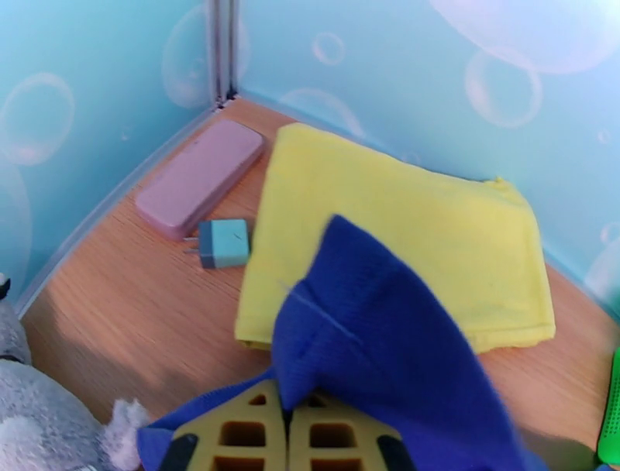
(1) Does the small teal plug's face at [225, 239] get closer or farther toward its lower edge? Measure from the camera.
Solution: closer
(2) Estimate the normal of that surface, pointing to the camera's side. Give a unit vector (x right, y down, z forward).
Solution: (0.19, -0.49, -0.85)
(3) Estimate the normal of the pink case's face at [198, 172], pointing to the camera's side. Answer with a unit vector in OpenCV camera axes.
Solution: (0.18, -0.52, -0.83)
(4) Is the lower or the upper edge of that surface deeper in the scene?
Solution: upper
